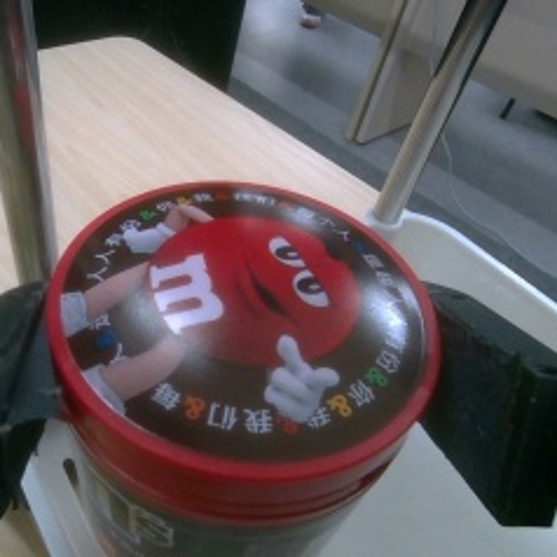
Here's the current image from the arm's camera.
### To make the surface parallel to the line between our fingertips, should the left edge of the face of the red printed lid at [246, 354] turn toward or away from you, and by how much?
Turn it away from me by 2 degrees.

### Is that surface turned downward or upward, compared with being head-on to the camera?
Up.

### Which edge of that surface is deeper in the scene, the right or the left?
Right.

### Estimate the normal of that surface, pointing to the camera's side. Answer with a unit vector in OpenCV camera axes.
x=0.19, y=-0.66, z=-0.72

